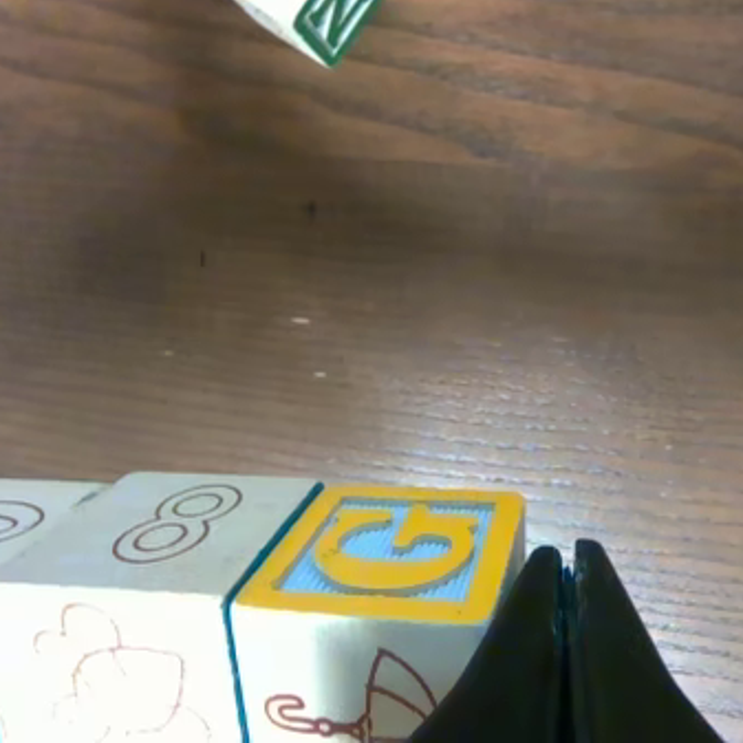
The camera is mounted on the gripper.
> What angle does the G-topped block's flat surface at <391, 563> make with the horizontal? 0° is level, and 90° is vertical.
72°
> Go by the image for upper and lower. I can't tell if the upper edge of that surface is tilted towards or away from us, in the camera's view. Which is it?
away
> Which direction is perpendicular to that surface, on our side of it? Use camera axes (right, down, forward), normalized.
(-0.07, -0.96, -0.29)
